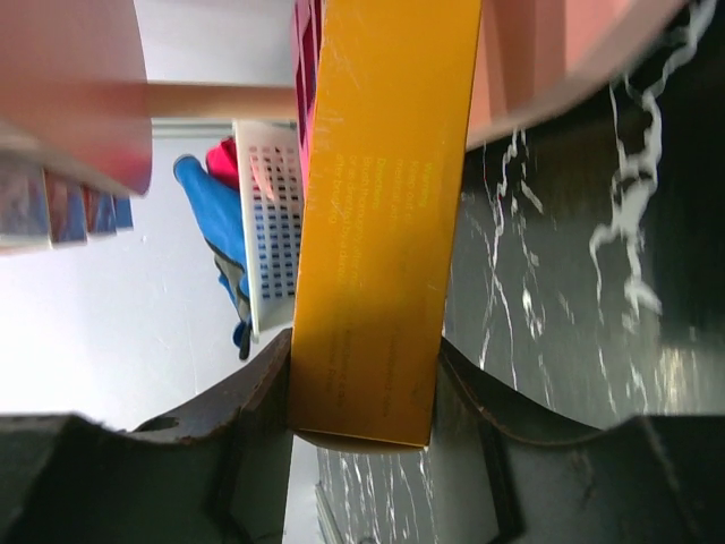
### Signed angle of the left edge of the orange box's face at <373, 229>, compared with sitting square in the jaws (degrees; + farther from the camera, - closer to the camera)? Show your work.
Normal (right, down, forward): (-0.06, 0.01, -1.00)
Line between the fingertips: (1.00, -0.01, -0.01)
Result: 3

